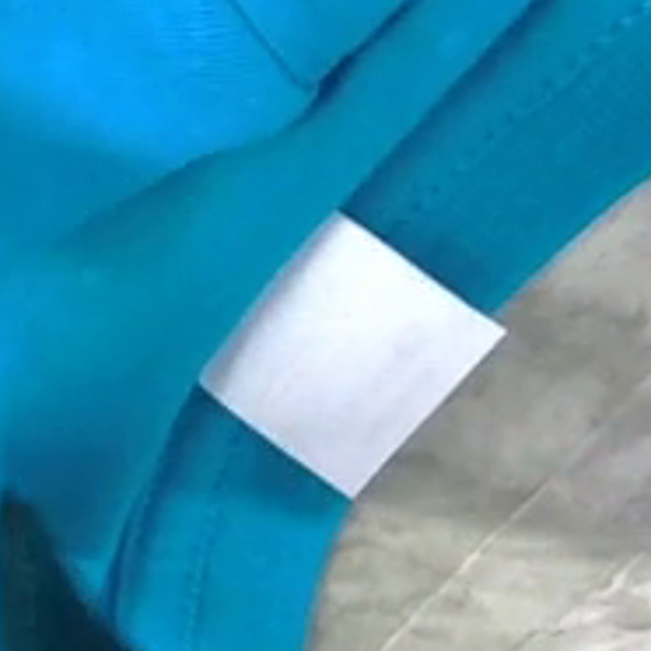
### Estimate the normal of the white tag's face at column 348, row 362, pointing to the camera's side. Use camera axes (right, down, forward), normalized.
(-0.07, 0.57, -0.82)

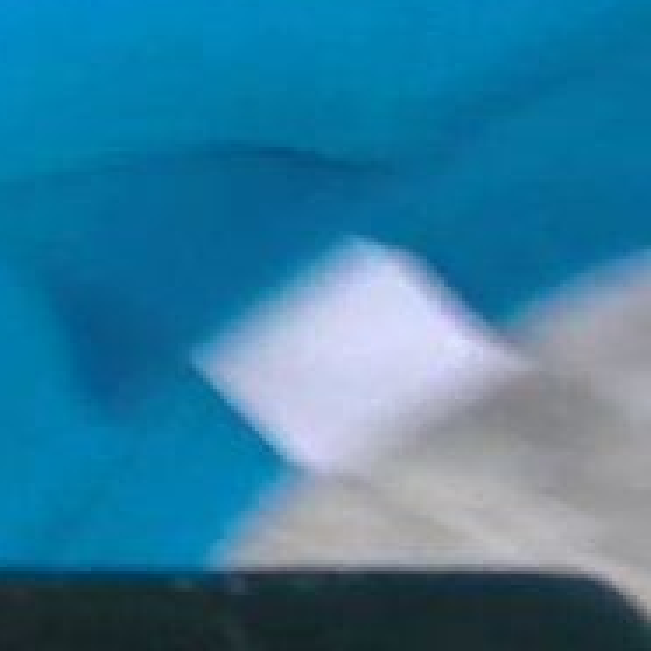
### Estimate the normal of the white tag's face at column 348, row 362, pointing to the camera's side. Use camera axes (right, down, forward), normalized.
(0.07, 0.52, -0.85)

